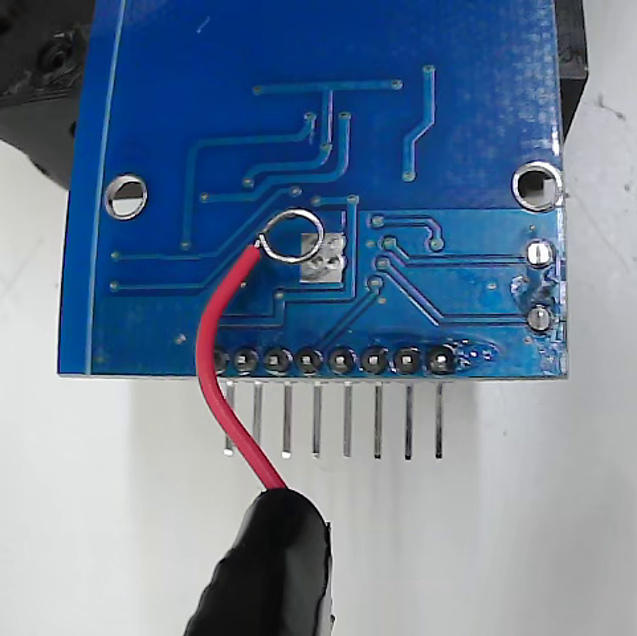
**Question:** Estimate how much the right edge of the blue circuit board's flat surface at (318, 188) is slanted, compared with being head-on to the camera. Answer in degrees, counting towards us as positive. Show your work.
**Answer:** Normal (right, down, forward): [-0.12, -0.11, -0.99]
Result: 7

